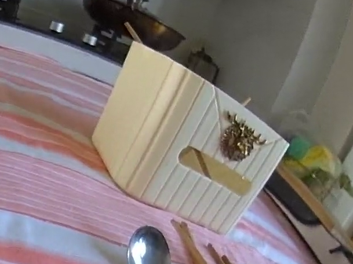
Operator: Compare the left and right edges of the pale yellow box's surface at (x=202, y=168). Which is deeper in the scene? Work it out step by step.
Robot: Normal (right, down, forward): (0.40, 0.41, -0.82)
Result: the right edge
